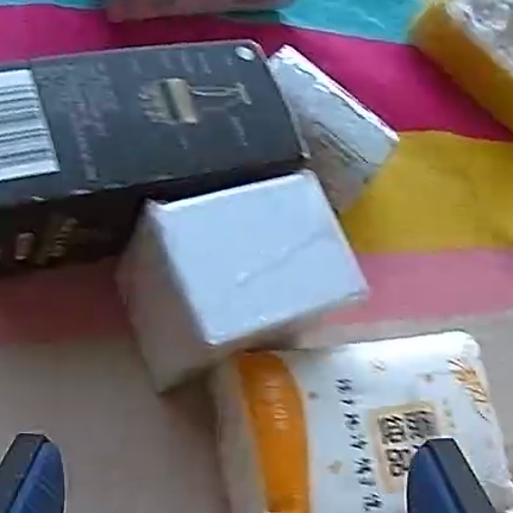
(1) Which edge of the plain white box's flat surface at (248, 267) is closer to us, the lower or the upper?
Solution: The lower edge
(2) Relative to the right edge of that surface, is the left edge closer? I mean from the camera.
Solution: Yes
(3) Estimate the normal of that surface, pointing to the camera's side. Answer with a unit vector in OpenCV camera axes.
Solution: [0.38, -0.39, -0.84]
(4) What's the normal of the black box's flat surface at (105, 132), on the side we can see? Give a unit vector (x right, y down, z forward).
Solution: [0.39, -0.39, -0.83]
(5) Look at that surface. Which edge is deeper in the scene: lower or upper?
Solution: The upper edge
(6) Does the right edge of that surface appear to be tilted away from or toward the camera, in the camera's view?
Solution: Away from the camera
